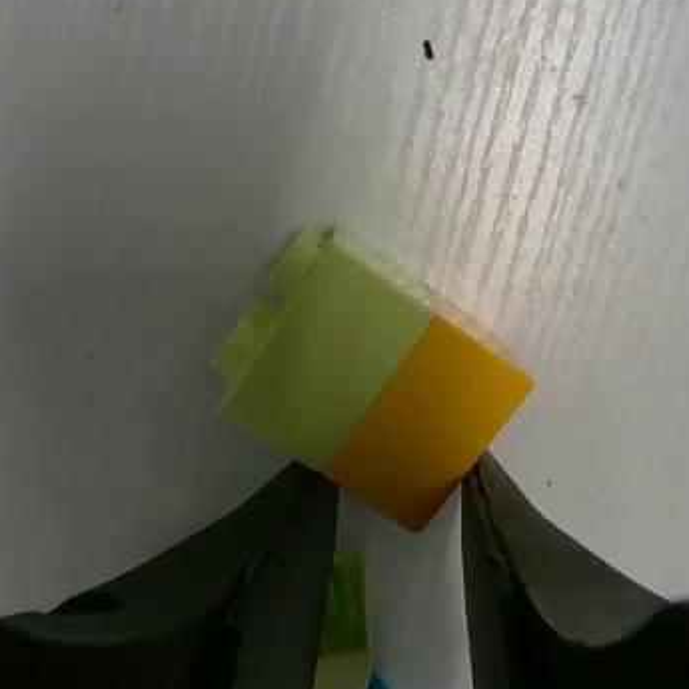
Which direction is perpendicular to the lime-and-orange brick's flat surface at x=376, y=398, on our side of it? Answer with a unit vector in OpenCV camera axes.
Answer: [-0.02, 0.23, -0.97]
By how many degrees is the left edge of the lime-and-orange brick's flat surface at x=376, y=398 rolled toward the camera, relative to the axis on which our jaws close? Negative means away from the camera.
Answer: 5
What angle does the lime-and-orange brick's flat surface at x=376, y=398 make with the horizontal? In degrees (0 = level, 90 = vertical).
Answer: 1°.
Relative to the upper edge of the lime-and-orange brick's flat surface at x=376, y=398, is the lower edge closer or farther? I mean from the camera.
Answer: Farther.
